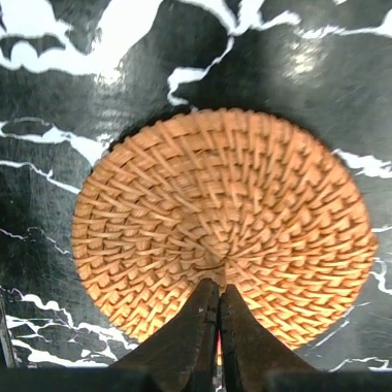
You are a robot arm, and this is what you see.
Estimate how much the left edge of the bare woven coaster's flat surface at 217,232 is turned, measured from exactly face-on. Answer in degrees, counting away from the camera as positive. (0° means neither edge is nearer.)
0
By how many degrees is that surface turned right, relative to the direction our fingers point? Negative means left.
1
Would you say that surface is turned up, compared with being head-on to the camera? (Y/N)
N
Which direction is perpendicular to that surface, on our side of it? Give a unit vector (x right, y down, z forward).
x=-0.05, y=0.40, z=-0.92
